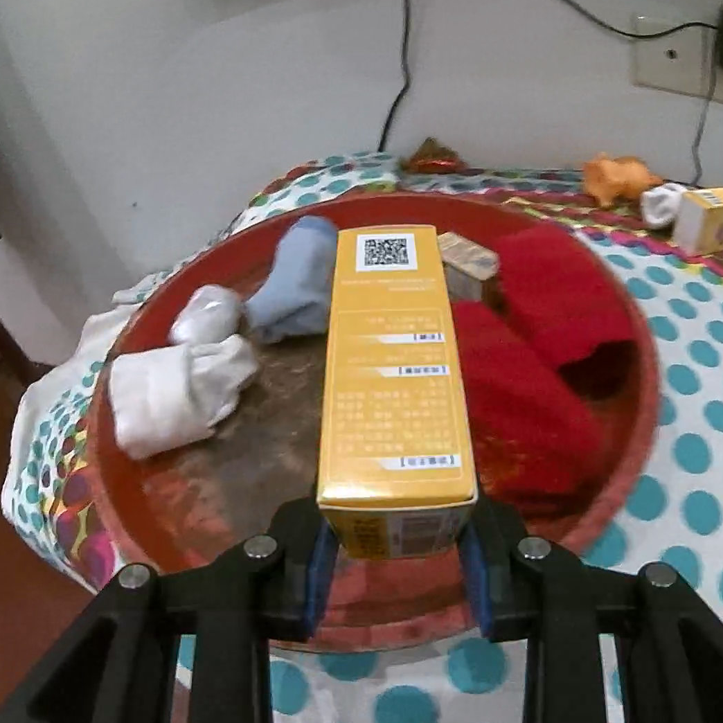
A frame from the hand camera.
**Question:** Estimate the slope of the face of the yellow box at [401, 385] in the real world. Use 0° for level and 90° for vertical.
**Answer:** 10 degrees

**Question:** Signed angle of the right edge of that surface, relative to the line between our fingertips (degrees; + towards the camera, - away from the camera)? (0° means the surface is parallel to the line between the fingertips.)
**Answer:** 2

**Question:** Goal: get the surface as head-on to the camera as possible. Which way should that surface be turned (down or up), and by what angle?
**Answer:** turn it 32 degrees down

